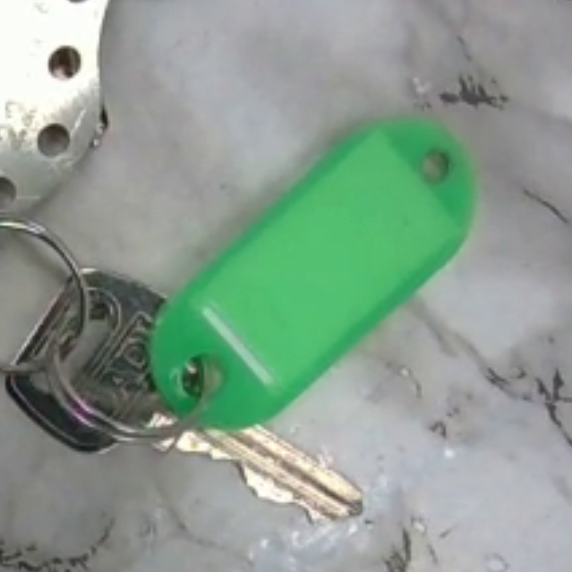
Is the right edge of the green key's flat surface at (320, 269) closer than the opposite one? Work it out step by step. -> Normal (right, down, forward): x=0.27, y=-0.08, z=-0.96
Result: Nope.
